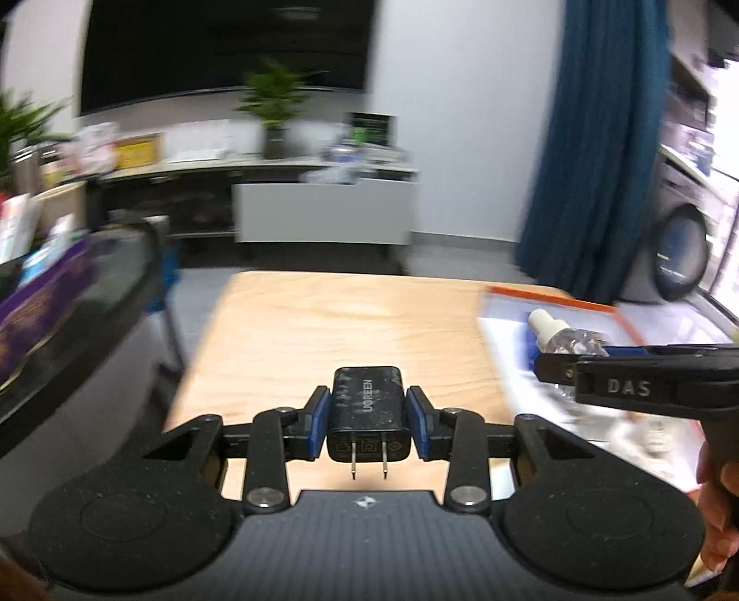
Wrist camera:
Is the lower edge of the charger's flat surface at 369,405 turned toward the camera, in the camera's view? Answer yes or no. yes
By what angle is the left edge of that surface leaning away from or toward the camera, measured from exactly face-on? 3° away
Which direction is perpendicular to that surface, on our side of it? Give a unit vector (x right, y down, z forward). [-0.04, -0.89, -0.46]
